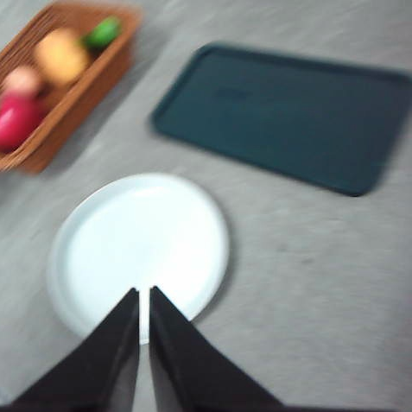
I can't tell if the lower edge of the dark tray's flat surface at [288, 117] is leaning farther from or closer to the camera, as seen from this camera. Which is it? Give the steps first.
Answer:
Normal (right, down, forward): (-0.18, -0.50, -0.85)
Result: Closer
